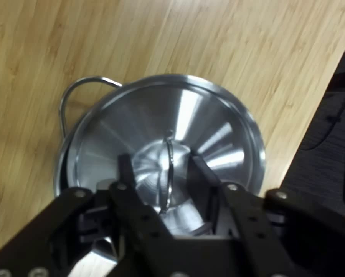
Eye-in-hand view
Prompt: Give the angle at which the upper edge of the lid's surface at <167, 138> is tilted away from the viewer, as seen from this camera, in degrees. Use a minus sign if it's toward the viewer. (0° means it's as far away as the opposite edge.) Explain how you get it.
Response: Normal (right, down, forward): x=0.26, y=0.09, z=-0.96
Result: -6

